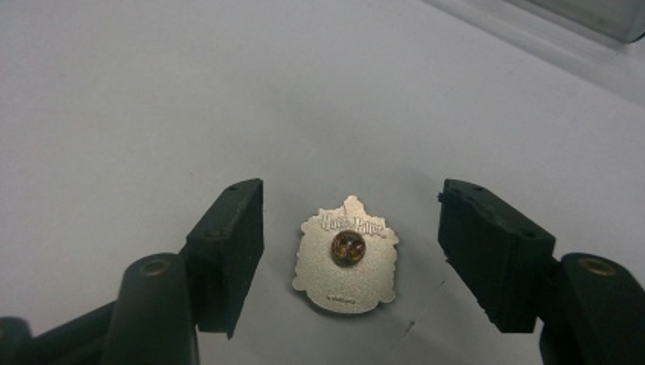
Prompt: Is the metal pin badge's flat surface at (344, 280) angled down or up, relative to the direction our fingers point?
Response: up

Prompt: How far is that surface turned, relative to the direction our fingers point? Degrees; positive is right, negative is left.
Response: -1

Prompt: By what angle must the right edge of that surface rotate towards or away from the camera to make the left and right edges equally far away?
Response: turn it towards the camera by 4 deg

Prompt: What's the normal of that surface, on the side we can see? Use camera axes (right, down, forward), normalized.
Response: [0.00, -0.38, -0.92]

